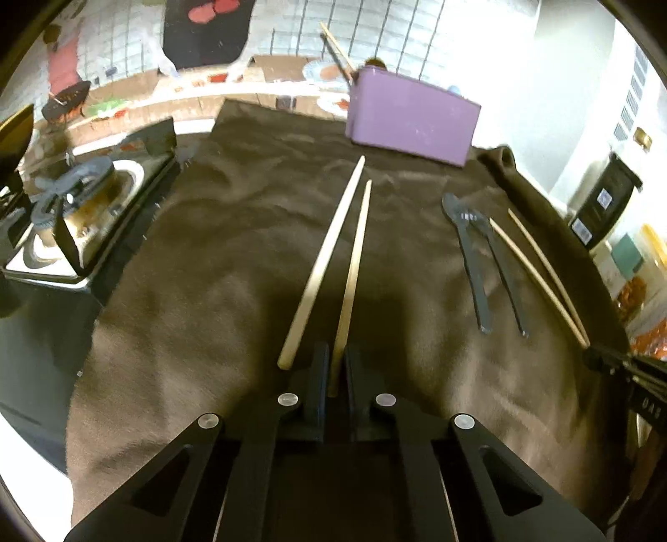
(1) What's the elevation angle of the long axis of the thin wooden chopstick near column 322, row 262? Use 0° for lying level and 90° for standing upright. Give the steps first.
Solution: Ends: lower column 282, row 369; upper column 364, row 156
Axis, upper to lower (right, down, forward): x=-0.24, y=0.73, z=-0.64
Up: x=0.16, y=-0.63, z=-0.76
Result: 1°
